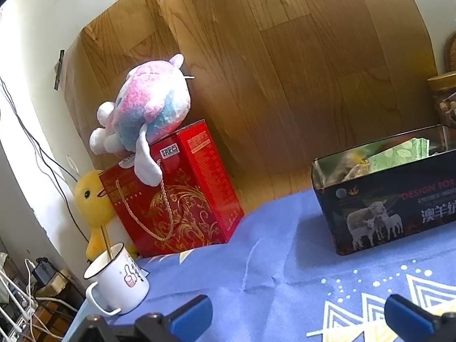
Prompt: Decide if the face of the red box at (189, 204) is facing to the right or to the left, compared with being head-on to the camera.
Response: Left

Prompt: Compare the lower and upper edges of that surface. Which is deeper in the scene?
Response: Lower

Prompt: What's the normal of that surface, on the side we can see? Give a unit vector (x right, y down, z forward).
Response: (-0.31, 0.32, -0.90)

